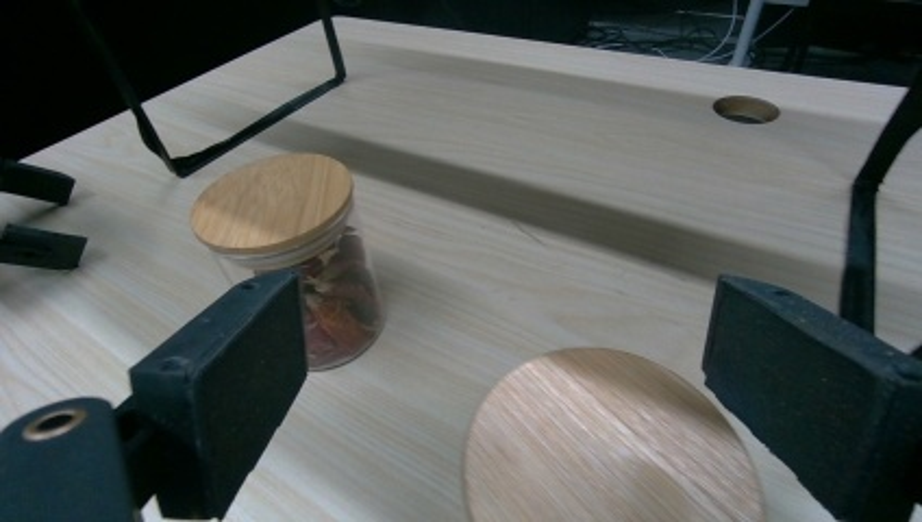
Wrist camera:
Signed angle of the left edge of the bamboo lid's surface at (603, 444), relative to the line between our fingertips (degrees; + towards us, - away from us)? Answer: -5
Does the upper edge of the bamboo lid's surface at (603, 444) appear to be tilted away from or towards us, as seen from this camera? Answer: Away
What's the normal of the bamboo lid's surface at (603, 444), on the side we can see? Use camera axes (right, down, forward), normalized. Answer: (-0.08, -0.72, -0.69)
